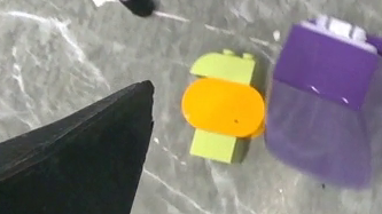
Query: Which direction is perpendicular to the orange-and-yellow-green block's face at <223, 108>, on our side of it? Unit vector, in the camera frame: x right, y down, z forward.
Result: (-0.30, -0.11, -0.95)
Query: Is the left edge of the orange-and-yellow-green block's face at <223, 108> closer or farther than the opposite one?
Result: farther
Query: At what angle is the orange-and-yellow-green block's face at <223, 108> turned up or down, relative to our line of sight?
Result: up by 6 deg
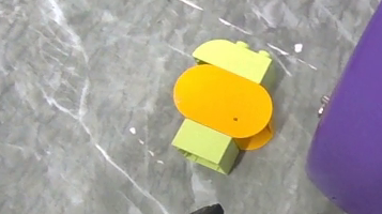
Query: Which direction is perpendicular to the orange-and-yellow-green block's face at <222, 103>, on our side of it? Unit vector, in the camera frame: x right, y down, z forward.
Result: (-0.23, -0.33, -0.92)
